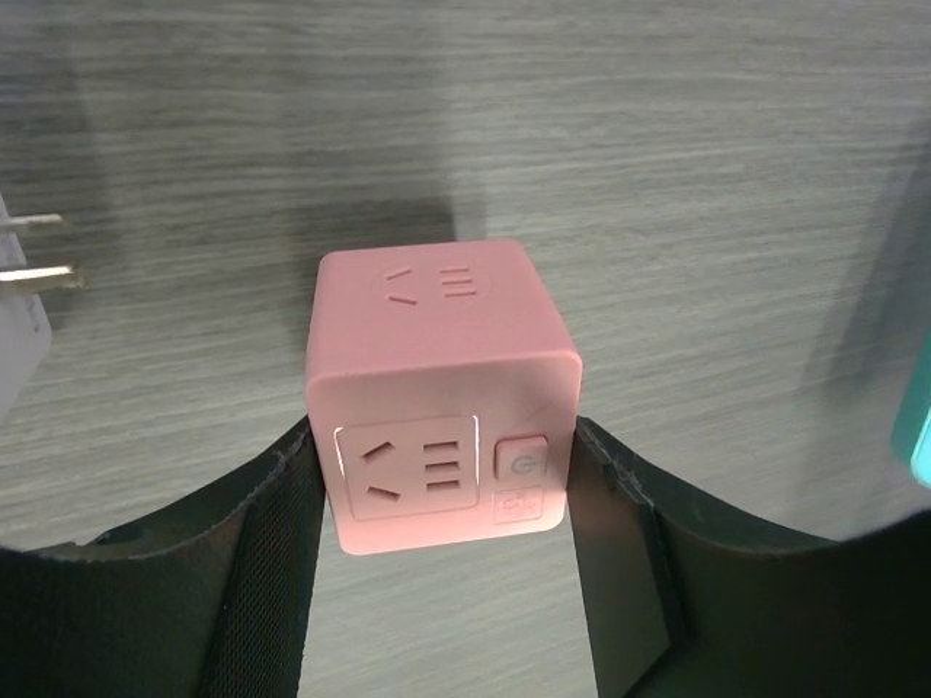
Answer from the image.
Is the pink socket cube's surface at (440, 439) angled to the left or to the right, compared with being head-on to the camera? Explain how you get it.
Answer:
Normal (right, down, forward): x=0.15, y=0.52, z=-0.84
Result: to the right
